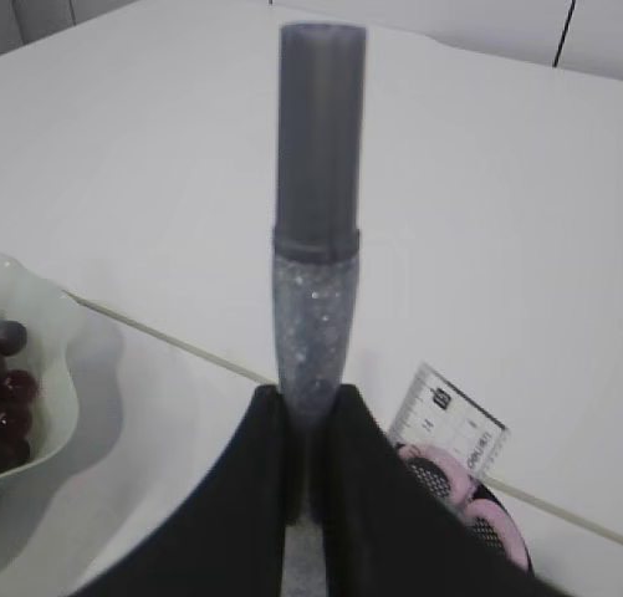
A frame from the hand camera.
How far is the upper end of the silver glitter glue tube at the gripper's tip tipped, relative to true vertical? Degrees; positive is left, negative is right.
-1

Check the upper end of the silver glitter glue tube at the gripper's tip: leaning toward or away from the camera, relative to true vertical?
away

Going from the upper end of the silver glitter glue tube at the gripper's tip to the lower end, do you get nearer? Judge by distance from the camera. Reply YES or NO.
NO

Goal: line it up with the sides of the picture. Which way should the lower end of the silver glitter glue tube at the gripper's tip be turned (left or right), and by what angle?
turn it 2° right

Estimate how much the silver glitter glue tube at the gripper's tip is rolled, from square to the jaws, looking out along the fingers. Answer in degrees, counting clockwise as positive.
1

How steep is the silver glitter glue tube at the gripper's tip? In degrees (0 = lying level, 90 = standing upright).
73°

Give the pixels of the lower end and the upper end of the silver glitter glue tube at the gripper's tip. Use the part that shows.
[304, 522] and [320, 23]

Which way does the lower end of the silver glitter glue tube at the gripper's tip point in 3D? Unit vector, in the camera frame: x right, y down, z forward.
[-0.03, 0.89, 0.45]

